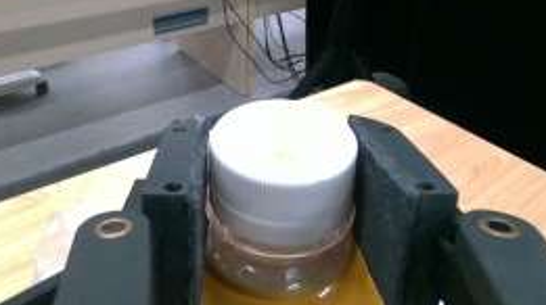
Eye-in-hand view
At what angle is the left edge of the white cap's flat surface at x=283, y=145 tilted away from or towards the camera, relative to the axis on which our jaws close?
Towards by 1°.
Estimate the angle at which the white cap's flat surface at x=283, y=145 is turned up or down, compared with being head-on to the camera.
Up by 52°.
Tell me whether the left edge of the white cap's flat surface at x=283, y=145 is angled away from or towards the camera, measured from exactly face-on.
Towards.
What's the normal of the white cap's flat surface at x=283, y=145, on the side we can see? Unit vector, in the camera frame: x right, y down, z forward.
[0.08, -0.78, -0.62]
